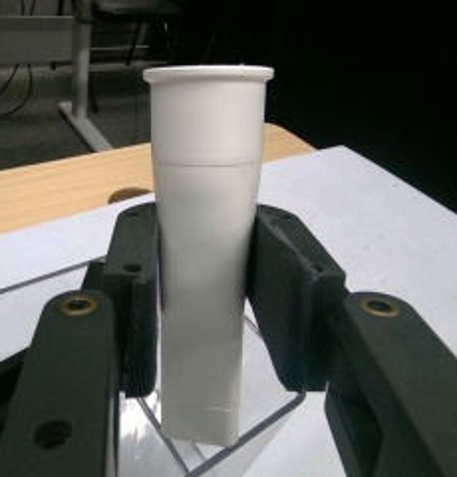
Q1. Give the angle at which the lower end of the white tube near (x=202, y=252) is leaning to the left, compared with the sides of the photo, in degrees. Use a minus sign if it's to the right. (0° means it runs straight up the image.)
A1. 1

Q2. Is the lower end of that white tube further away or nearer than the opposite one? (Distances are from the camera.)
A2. further away

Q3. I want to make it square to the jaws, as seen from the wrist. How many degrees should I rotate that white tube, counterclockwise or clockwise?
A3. 0 deg

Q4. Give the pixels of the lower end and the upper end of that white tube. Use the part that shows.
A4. (x=197, y=443) and (x=207, y=66)

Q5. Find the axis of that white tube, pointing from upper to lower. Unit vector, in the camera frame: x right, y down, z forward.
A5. x=-0.04, y=0.96, z=0.29

